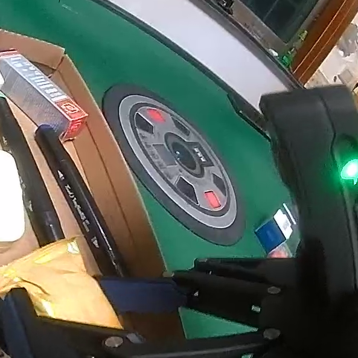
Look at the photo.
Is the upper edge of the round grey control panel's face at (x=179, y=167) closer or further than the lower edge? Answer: further
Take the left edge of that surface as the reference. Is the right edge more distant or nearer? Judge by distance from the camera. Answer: more distant
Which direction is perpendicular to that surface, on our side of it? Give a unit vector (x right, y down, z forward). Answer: (0.67, -0.60, -0.44)
